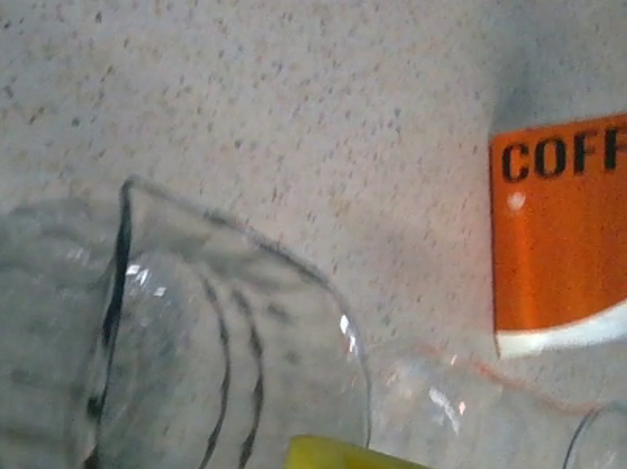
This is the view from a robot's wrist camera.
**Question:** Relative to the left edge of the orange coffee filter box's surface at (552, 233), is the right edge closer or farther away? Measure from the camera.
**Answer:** closer

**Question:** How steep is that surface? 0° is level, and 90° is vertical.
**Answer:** 87°

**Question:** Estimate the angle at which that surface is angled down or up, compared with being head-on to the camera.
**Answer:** up by 1°

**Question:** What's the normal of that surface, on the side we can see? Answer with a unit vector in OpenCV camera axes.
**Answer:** x=-0.70, y=-0.01, z=-0.71

